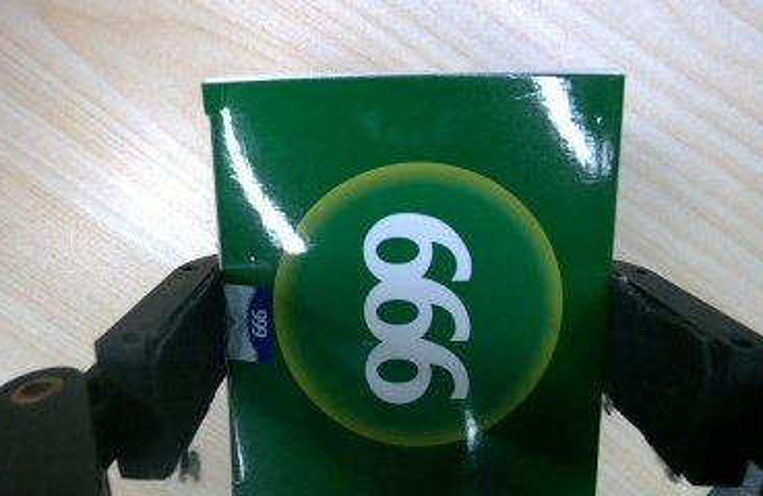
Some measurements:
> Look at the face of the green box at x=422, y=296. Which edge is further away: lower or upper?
Lower
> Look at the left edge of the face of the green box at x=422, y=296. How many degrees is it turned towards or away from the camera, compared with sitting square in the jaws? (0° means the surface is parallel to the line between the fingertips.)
Away by 3 deg
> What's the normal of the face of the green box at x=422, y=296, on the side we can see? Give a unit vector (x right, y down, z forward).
x=-0.01, y=0.15, z=-0.99
